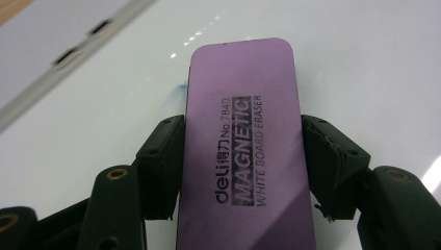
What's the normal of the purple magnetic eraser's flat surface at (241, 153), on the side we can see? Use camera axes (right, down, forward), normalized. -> (-0.11, -0.34, -0.94)
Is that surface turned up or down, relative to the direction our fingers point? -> up
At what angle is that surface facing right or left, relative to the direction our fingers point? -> 8° left
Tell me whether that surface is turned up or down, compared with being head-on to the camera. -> up
